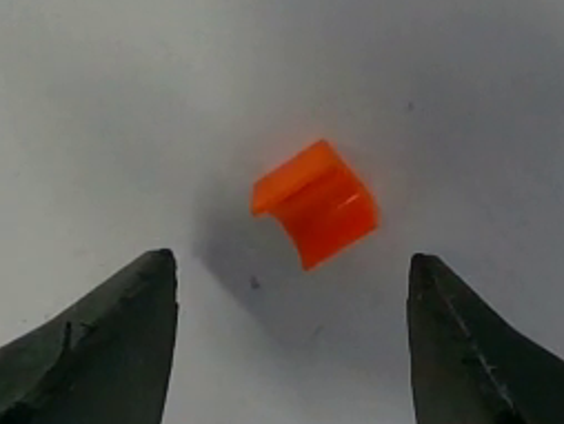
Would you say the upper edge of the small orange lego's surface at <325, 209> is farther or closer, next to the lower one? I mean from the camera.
closer
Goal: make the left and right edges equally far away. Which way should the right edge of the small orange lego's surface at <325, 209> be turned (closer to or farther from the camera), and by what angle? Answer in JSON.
{"turn": "closer", "degrees": 5}
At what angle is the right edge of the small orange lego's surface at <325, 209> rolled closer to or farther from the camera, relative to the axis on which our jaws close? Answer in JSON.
{"direction": "farther", "degrees": 5}
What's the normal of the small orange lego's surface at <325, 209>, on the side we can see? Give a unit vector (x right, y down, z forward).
(0.04, 0.34, -0.94)
